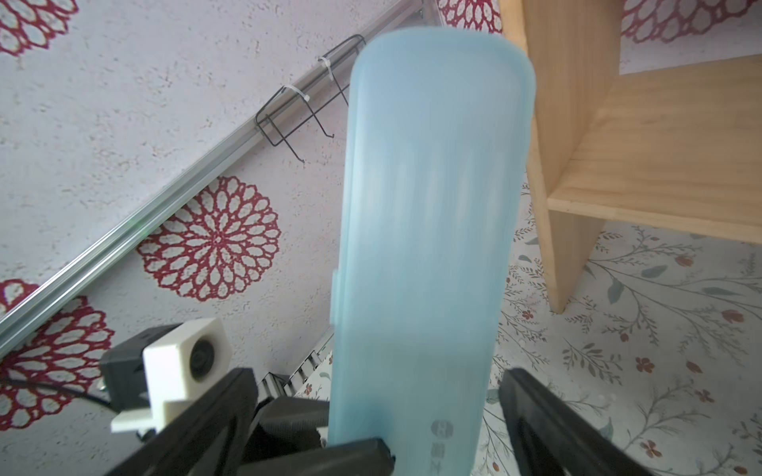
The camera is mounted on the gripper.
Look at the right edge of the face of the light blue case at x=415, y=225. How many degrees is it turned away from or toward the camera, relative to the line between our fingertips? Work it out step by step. Normal (right, down, forward): x=-0.02, y=0.20, z=-0.98
Line between the fingertips: x=1.00, y=0.01, z=0.01
Result: toward by 1°
